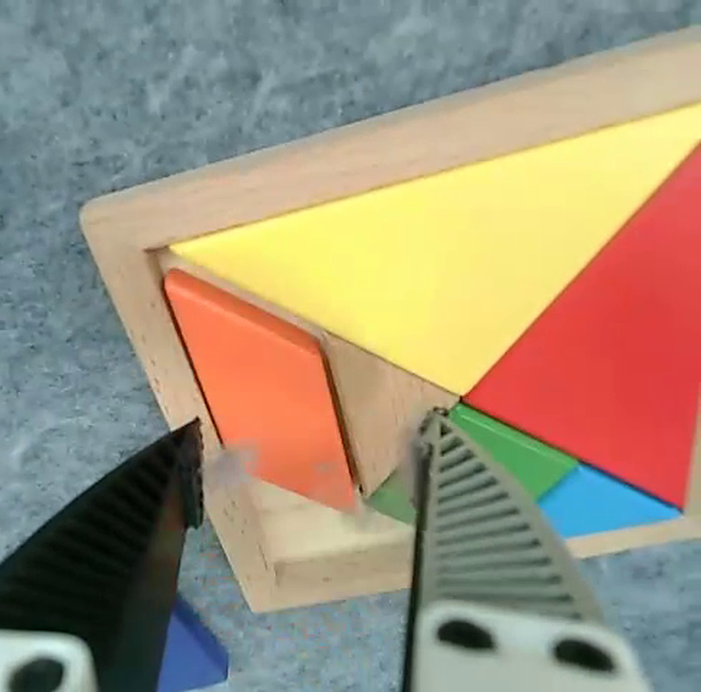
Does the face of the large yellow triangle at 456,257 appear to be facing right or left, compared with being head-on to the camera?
right
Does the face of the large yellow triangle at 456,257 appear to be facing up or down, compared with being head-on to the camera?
down
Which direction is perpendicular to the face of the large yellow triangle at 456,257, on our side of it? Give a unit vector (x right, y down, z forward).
[0.14, 0.53, -0.83]
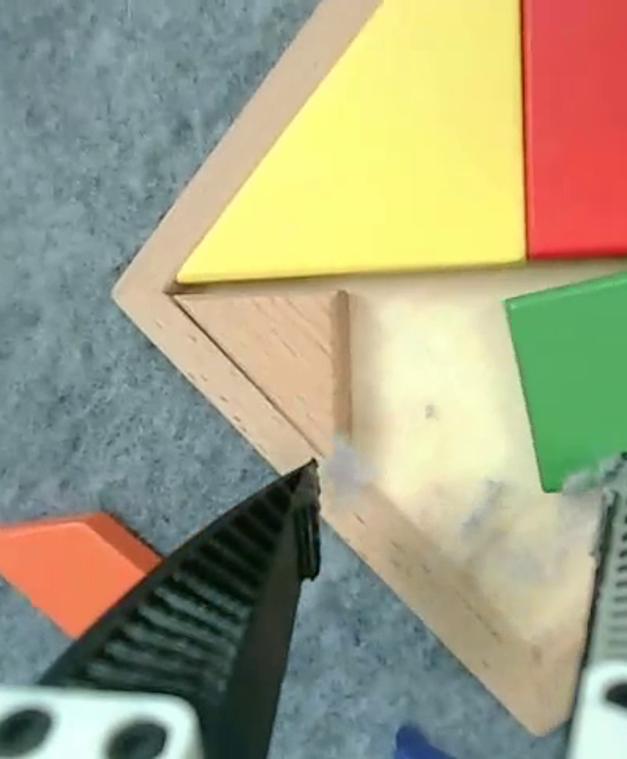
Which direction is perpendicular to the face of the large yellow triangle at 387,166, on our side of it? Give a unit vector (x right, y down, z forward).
[-0.36, 0.09, -0.93]
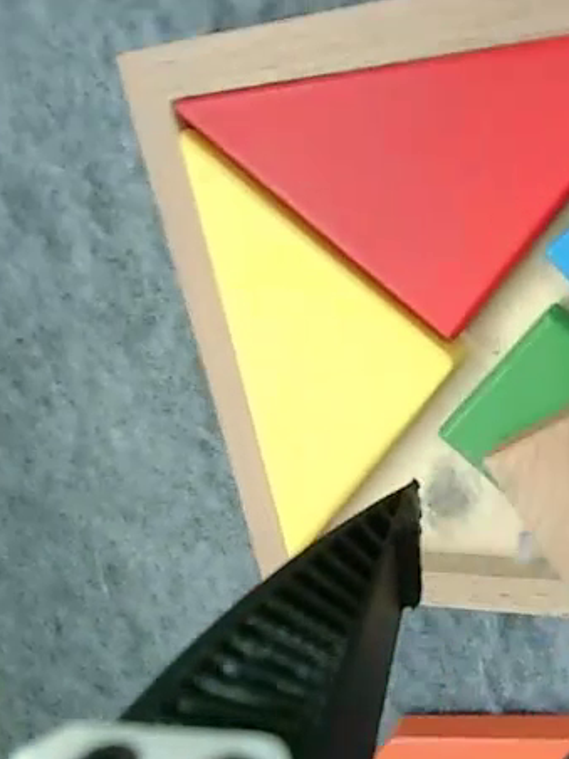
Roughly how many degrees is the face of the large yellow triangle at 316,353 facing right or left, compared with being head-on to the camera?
left by 30°
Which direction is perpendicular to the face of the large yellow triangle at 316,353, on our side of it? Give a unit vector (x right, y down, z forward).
[-0.50, 0.35, -0.79]
